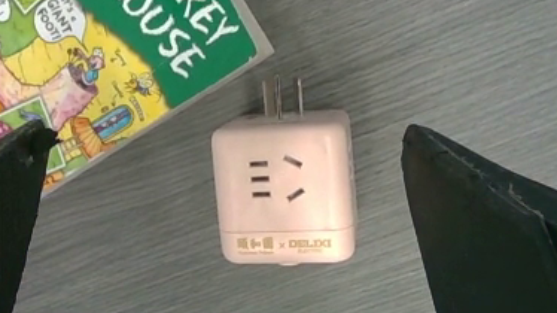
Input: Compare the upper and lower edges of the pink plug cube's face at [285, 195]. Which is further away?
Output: lower
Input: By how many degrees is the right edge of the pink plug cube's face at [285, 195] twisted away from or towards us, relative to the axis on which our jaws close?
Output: 13 deg towards
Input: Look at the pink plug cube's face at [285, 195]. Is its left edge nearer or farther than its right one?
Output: farther
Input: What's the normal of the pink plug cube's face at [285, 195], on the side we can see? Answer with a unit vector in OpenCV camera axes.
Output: (-0.15, 0.18, -0.97)
